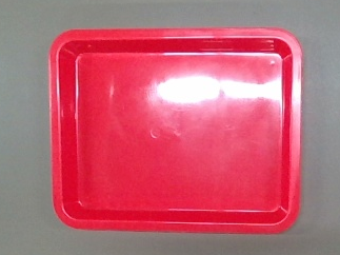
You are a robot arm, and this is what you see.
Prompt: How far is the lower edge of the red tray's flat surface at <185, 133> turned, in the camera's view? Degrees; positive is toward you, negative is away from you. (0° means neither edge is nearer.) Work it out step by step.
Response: Normal (right, down, forward): x=-0.22, y=-0.04, z=-0.97
Result: 1

